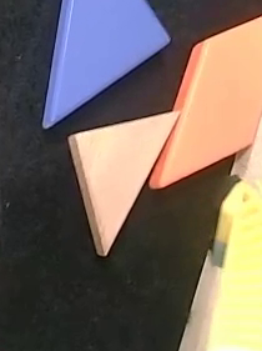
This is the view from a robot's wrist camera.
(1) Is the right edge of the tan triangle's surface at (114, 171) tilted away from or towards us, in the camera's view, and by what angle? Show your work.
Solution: Normal (right, down, forward): x=0.40, y=-0.03, z=-0.92
Result: away by 22 degrees
